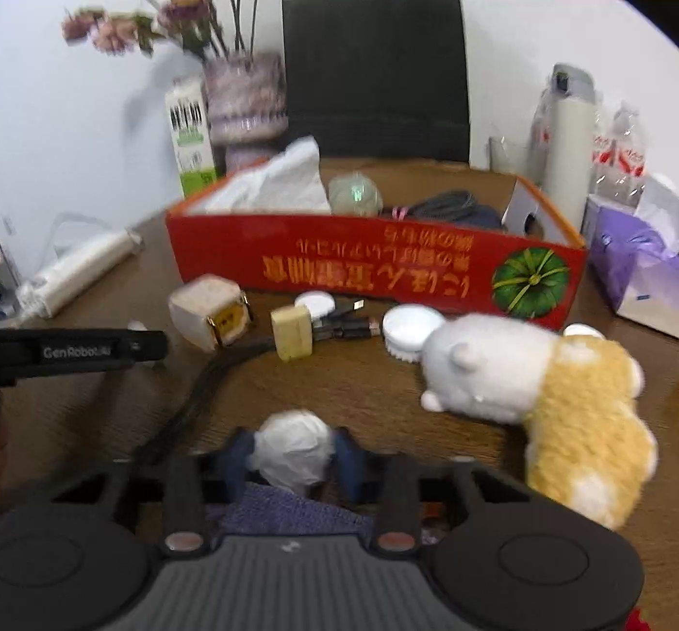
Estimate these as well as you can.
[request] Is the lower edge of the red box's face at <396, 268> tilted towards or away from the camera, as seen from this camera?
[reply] away
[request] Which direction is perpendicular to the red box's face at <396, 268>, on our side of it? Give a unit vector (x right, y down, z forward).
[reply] [-0.23, 0.60, -0.76]
